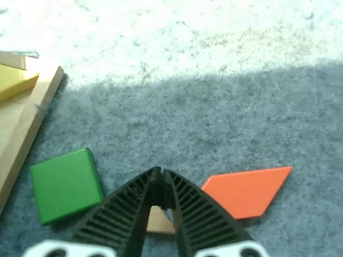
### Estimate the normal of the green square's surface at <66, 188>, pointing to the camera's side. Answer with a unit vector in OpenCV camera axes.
x=-0.04, y=-0.29, z=-0.96

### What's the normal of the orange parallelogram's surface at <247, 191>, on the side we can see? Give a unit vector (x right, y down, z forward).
x=0.01, y=-0.22, z=-0.98

